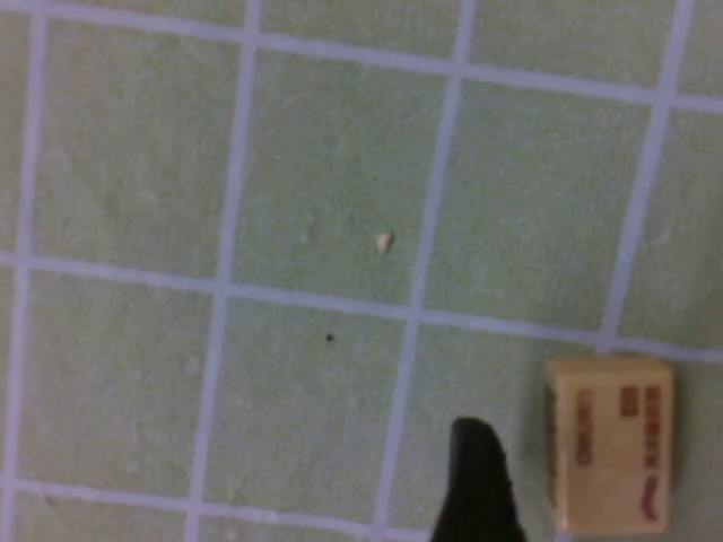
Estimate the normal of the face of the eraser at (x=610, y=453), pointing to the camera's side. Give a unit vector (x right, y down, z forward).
(0.00, 0.10, -1.00)
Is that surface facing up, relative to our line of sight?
No.
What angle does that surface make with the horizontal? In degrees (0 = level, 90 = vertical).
3 deg.
